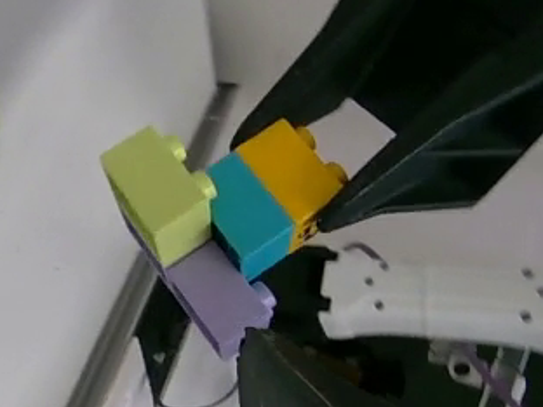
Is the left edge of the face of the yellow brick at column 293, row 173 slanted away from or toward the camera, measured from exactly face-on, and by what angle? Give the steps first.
Normal (right, down, forward): [0.07, -0.37, -0.93]
Result: 6° toward

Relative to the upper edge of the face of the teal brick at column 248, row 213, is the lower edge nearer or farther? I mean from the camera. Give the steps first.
Normal (right, down, forward): [0.09, -0.36, -0.93]
Result: Nearer

